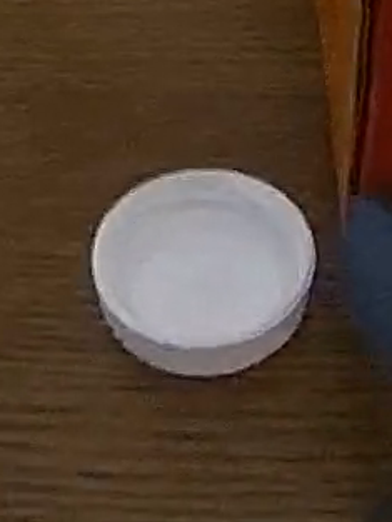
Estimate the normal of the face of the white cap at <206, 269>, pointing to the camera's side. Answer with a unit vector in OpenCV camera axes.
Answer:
x=0.00, y=-0.54, z=-0.84
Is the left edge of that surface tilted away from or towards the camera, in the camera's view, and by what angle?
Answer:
0 degrees
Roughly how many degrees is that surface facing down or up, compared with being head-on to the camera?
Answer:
32 degrees up
